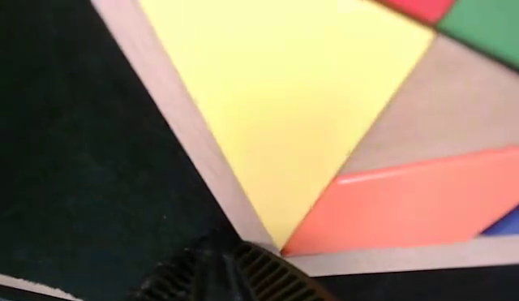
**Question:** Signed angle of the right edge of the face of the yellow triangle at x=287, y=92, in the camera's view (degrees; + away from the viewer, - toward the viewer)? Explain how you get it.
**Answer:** Normal (right, down, forward): (-0.19, 0.53, -0.83)
Result: -8

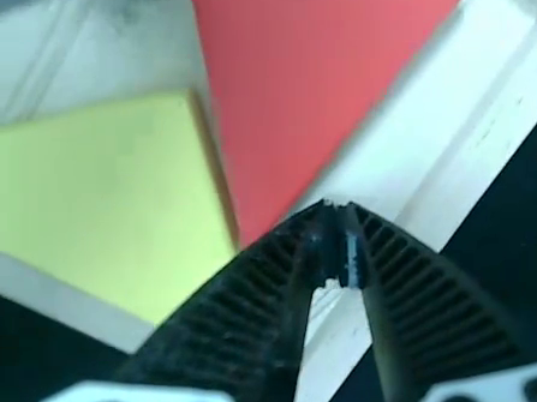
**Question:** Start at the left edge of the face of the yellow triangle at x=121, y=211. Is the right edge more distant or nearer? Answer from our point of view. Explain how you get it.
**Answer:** Normal (right, down, forward): (-0.16, 0.40, -0.90)
Result: nearer

